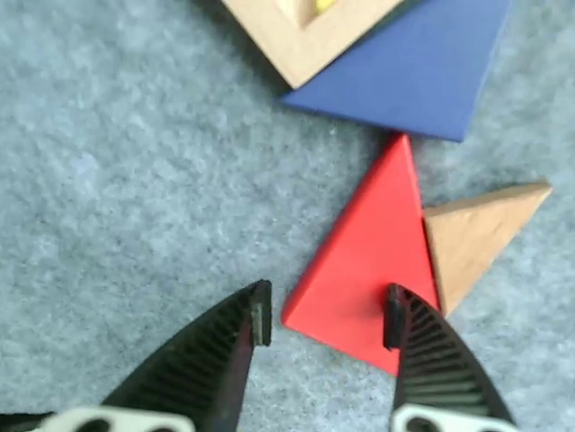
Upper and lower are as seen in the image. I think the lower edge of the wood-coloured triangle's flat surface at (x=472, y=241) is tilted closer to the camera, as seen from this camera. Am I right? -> No
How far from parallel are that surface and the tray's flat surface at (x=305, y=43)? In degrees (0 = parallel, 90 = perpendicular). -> 0°
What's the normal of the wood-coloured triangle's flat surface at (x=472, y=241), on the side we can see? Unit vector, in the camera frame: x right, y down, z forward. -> x=-0.06, y=0.47, z=-0.88
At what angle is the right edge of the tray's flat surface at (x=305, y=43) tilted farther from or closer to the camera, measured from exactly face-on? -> Closer to the camera by 2°
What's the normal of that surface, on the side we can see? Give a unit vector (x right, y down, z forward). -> x=-0.07, y=0.47, z=-0.88
